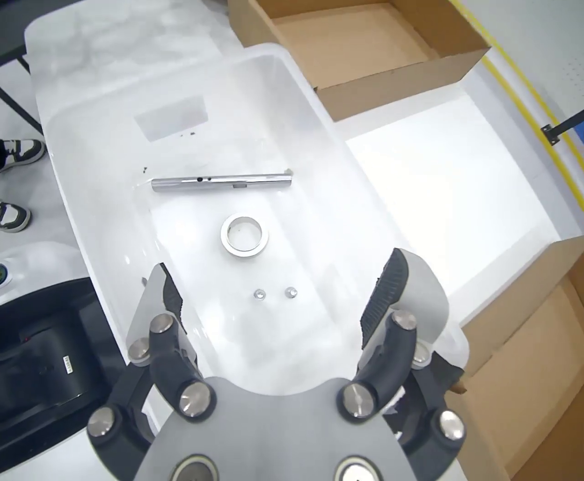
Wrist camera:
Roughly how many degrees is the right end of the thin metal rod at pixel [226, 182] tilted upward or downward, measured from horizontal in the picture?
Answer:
3° upward
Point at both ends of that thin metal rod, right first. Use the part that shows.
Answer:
[292, 178] and [151, 186]
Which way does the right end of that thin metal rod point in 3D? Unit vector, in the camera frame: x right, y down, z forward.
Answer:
[0.98, -0.09, 0.19]
